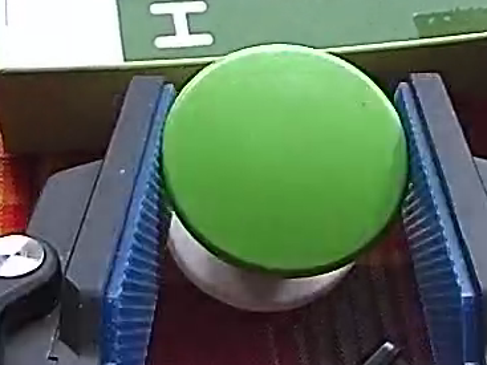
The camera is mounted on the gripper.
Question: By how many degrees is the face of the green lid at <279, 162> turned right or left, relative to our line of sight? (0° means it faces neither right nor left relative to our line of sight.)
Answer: 3 degrees right.

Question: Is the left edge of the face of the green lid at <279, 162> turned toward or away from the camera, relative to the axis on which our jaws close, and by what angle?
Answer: 2 degrees toward the camera.

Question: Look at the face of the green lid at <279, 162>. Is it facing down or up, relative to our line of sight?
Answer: Up.

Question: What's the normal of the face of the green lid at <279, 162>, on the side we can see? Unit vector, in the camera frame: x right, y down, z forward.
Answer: x=0.01, y=-0.20, z=-0.98

